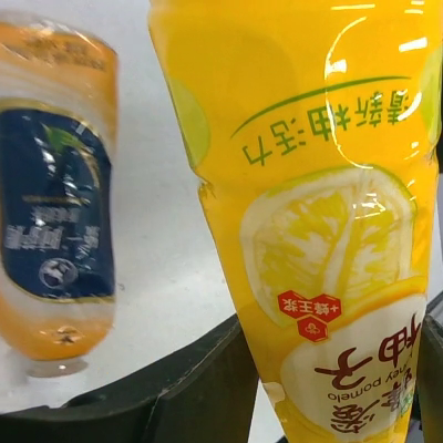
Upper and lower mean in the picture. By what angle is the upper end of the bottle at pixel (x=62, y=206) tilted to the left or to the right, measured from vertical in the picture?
1° left.
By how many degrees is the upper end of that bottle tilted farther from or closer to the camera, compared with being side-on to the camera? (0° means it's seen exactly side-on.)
1° farther.
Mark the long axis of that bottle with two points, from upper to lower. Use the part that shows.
(x=59, y=22) and (x=66, y=374)
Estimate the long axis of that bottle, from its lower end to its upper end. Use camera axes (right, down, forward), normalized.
(0.03, -1.00, 0.00)
